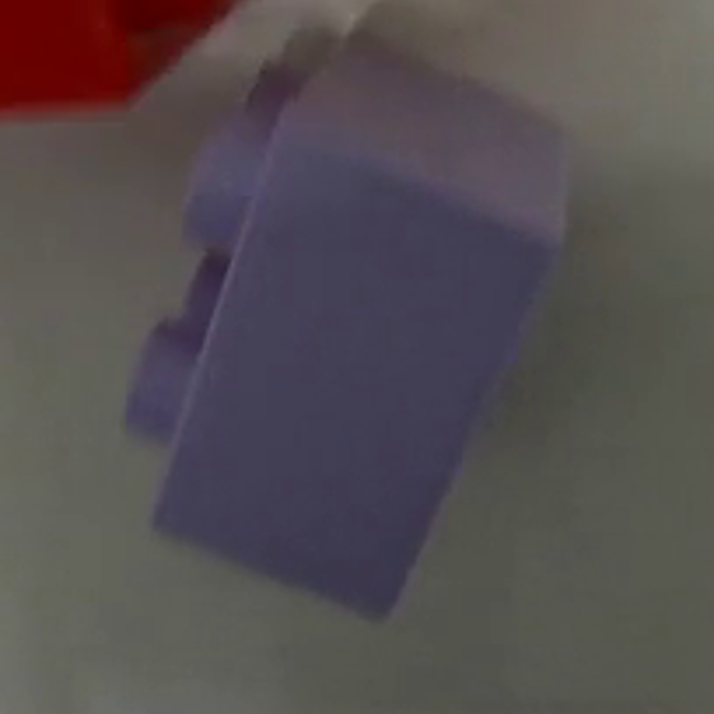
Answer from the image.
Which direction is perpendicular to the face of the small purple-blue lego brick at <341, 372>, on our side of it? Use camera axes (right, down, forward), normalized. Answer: (-0.16, 0.35, -0.92)
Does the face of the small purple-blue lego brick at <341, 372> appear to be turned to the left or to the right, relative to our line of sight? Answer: to the left
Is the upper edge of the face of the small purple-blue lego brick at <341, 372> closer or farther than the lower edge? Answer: closer
